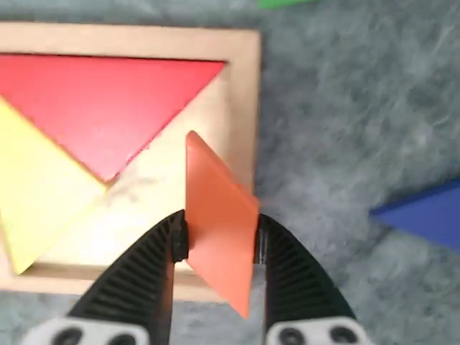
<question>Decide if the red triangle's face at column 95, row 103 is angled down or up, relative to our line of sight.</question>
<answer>Down.</answer>
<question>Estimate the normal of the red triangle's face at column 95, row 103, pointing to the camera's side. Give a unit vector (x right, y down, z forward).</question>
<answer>(-0.03, 0.40, -0.91)</answer>
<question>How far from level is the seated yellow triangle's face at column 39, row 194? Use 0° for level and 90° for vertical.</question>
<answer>1 degree.</answer>
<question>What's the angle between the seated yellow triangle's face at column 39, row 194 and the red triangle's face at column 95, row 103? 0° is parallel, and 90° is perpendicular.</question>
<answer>1 degree.</answer>
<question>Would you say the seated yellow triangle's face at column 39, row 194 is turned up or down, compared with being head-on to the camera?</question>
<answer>Down.</answer>
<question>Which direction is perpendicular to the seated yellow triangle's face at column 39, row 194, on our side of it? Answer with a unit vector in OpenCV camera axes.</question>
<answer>(-0.04, 0.39, -0.92)</answer>
